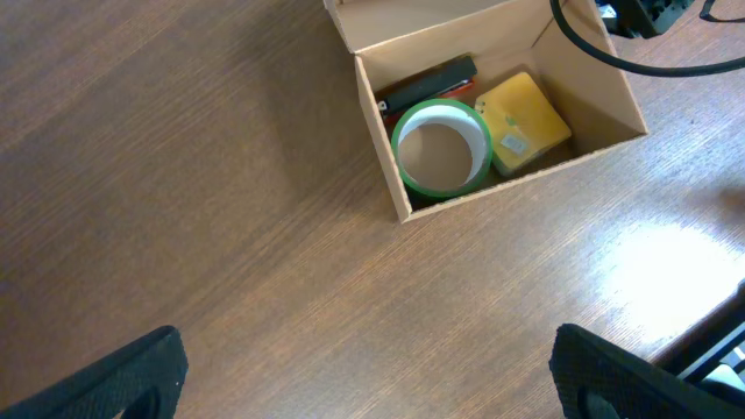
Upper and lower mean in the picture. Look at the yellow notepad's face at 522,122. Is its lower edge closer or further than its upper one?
Closer.

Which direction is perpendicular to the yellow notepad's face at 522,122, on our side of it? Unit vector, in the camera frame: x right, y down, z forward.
(-0.07, -0.19, -0.98)

